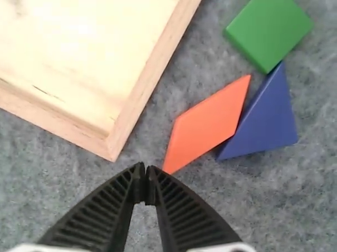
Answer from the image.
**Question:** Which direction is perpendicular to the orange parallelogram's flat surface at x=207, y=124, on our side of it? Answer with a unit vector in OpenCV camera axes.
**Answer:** (0.14, 0.13, -0.98)

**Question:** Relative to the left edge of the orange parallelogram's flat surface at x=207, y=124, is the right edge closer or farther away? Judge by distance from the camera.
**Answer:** farther away

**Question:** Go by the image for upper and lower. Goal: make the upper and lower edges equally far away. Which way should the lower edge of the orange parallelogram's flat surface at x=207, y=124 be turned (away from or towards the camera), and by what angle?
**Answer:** turn it towards the camera by 8 degrees

